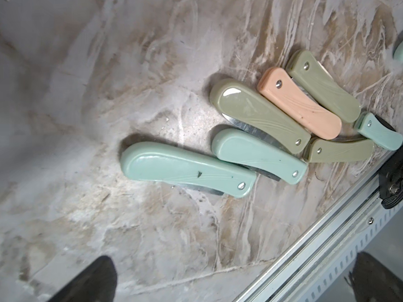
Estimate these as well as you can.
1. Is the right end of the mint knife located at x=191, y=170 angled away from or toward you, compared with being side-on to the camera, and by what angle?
Away by 32 degrees.
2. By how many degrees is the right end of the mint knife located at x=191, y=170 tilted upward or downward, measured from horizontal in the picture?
Down by 13 degrees.
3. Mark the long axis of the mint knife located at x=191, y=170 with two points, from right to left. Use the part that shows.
x=255, y=184 and x=121, y=154
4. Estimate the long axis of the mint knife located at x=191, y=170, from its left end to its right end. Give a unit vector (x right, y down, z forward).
[0.82, 0.23, 0.52]
